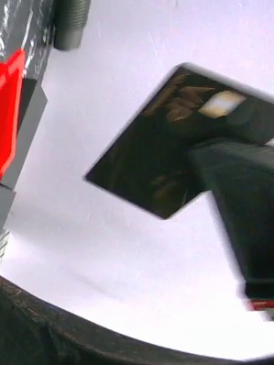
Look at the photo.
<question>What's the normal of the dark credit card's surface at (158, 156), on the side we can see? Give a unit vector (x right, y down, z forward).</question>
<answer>[-0.14, 0.48, -0.86]</answer>
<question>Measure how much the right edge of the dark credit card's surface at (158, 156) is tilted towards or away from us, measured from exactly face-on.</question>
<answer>7° towards us</answer>
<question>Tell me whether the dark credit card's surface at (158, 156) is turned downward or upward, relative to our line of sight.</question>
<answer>Downward</answer>
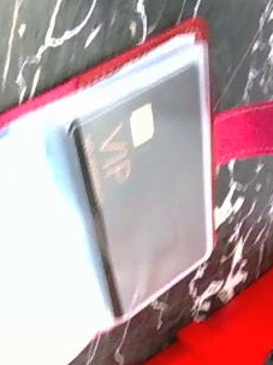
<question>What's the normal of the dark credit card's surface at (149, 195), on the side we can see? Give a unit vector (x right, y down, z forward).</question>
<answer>[0.68, 0.31, -0.66]</answer>
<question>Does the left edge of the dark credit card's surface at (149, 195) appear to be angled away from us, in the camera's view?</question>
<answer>Nope</answer>
